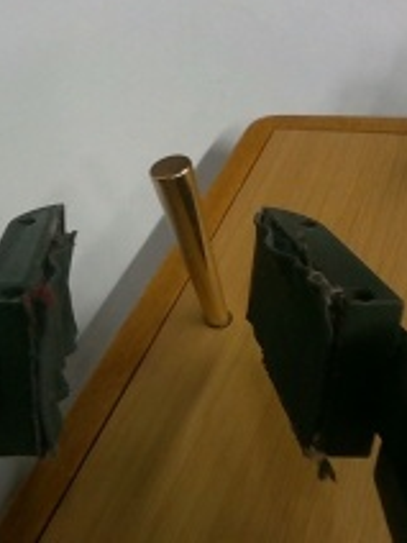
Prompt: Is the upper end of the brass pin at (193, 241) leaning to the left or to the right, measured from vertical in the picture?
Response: to the left

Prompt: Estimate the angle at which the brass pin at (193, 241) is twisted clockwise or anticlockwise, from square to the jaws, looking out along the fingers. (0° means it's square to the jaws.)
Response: anticlockwise by 20°

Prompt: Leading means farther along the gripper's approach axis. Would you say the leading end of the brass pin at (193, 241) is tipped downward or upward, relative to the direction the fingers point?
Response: downward

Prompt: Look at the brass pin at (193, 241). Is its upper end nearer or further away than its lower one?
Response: nearer

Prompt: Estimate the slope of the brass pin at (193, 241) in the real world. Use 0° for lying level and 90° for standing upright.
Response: 48°

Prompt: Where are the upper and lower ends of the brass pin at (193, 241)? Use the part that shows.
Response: (167, 156) and (220, 328)

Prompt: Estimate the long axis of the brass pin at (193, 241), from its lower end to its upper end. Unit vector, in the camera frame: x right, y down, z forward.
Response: [-0.21, -0.69, -0.70]

